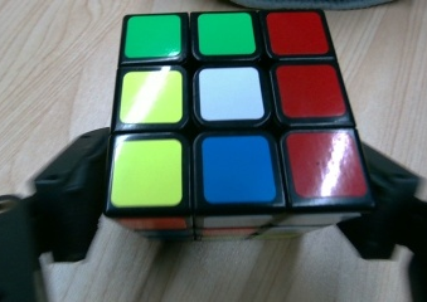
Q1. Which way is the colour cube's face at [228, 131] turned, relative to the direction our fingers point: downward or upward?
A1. up

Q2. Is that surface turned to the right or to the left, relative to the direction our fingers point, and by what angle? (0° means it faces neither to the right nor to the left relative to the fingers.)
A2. 1° left

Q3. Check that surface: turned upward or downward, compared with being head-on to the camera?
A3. up

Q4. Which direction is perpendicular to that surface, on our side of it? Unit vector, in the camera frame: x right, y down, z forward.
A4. [0.05, -0.37, -0.93]

